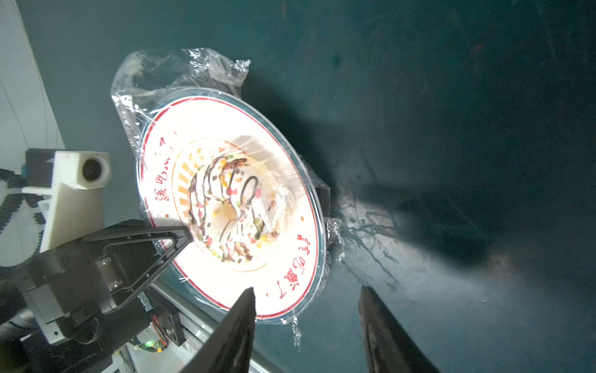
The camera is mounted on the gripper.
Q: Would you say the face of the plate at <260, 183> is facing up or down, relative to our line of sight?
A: down
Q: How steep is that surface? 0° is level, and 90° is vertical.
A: 4 degrees
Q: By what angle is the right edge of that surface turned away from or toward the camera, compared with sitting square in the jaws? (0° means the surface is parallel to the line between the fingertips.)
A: toward by 28 degrees
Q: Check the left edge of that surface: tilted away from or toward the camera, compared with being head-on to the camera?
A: away
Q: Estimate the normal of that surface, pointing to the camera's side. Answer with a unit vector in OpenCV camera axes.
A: x=-0.47, y=0.29, z=-0.83
